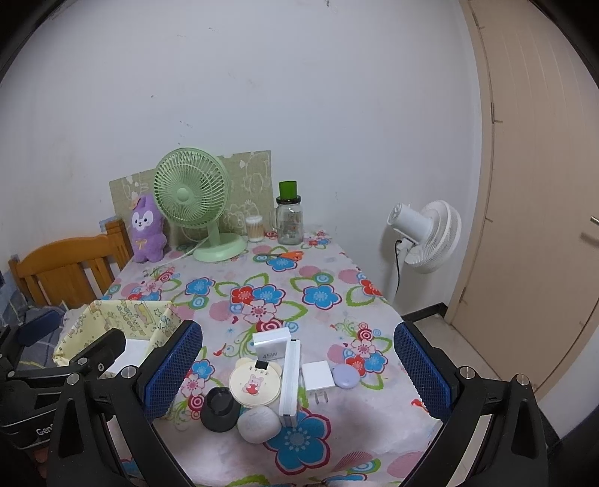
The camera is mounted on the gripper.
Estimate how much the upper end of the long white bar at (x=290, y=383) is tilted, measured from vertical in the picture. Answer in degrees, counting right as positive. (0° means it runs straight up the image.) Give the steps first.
Ends: upper (x=293, y=338); lower (x=286, y=426)
Result: 5
